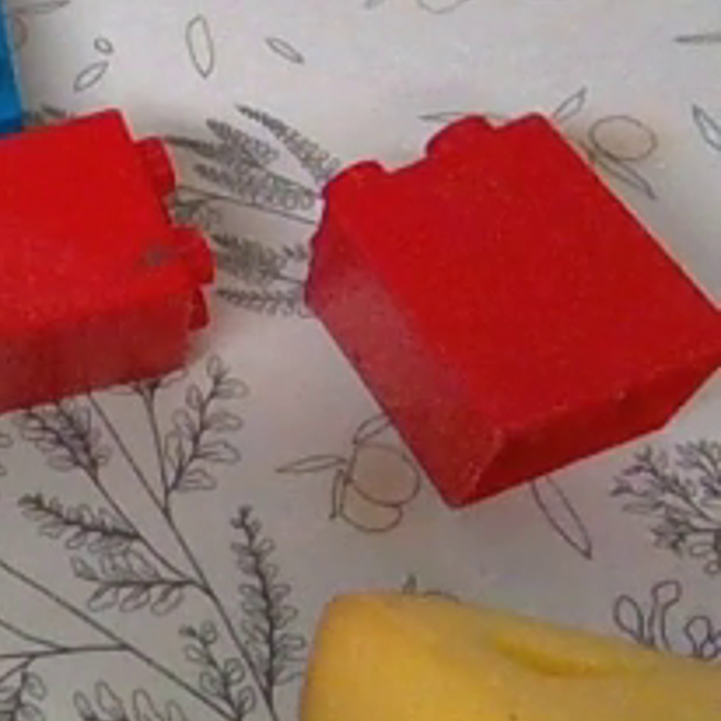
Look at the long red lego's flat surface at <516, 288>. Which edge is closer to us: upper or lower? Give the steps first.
Normal (right, down, forward): (0.12, -0.39, -0.91)
Result: the lower edge
